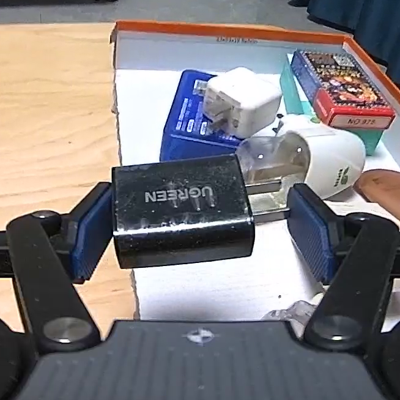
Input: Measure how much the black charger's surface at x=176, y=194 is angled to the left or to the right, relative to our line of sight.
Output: 3 deg to the left
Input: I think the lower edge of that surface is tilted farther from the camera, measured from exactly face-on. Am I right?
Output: No
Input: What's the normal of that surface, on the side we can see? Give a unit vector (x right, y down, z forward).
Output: [0.00, -0.62, -0.79]
